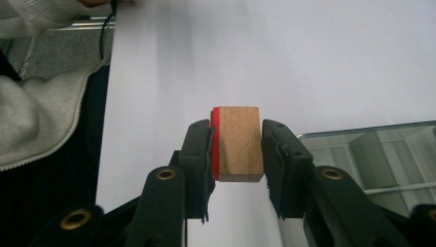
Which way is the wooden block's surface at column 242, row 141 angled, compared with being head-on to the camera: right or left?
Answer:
right
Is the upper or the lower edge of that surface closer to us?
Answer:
lower
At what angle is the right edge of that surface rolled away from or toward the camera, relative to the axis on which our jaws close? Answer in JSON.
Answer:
{"direction": "away", "degrees": 4}
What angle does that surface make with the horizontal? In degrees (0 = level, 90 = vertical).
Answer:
5 deg
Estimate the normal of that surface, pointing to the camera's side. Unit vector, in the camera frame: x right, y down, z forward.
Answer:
[0.08, -0.46, -0.88]
